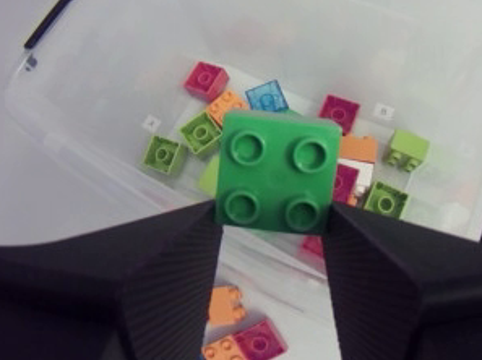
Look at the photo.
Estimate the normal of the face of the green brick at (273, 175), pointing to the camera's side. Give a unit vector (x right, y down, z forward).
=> x=-0.13, y=0.22, z=-0.97
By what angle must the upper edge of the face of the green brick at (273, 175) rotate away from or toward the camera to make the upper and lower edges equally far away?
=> turn it away from the camera by 12°
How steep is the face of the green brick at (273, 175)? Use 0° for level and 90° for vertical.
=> 28°
